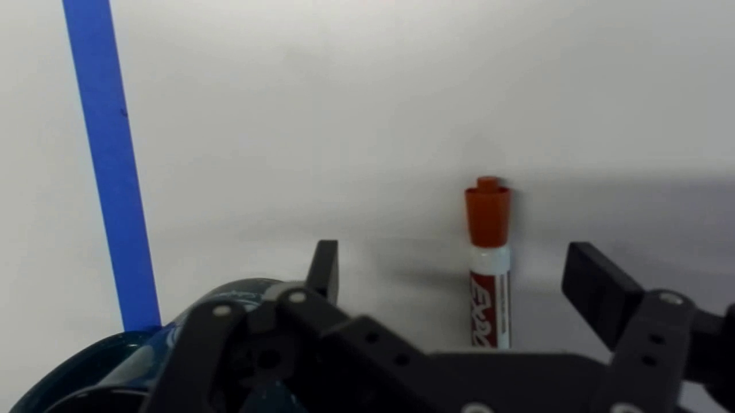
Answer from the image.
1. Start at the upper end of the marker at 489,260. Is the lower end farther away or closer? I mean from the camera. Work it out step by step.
Ends: lower 491,348; upper 488,176
Axis, upper to lower (right, down, forward): [0.10, 0.95, 0.28]
Result: farther away
